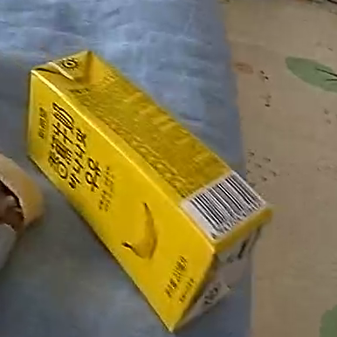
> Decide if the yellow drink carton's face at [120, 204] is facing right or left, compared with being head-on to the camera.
left
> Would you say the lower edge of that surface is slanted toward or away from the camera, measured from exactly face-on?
away from the camera
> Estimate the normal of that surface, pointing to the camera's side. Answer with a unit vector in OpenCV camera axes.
[-0.70, 0.32, -0.64]
